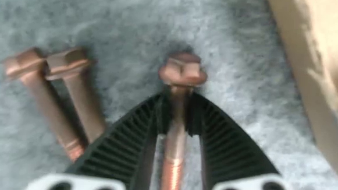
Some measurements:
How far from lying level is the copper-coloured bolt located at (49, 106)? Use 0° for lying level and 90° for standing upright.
2°
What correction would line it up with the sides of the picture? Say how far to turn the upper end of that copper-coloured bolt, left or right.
Turn it 30° right
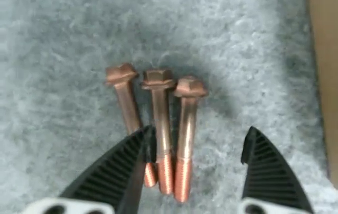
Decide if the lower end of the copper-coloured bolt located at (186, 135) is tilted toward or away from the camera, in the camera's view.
Away
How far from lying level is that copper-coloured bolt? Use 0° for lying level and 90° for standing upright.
3°
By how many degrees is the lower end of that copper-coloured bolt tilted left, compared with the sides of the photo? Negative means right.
6
